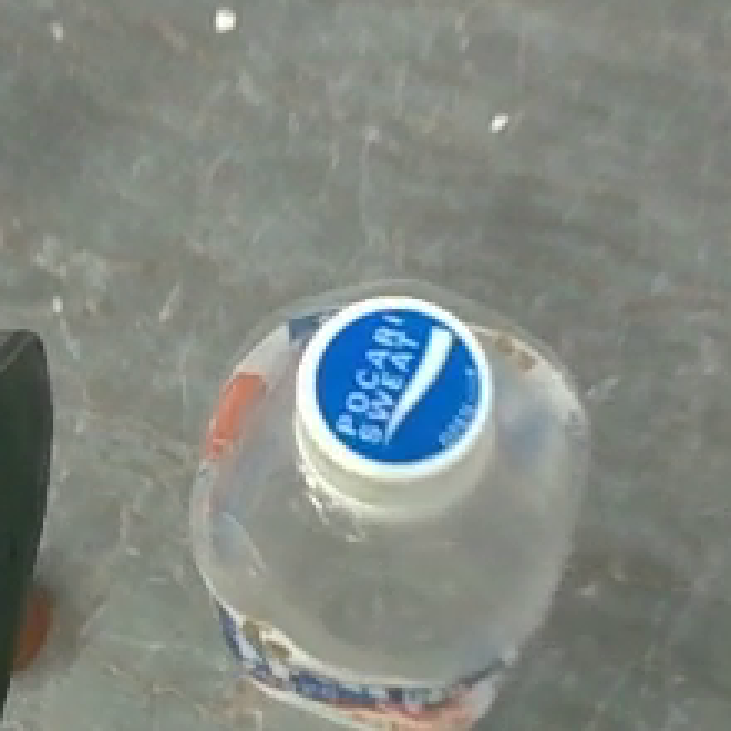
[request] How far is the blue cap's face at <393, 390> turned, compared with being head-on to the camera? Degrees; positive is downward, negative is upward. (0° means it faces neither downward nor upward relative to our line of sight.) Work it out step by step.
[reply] Normal (right, down, forward): x=-0.12, y=-0.12, z=-0.99
Result: -6
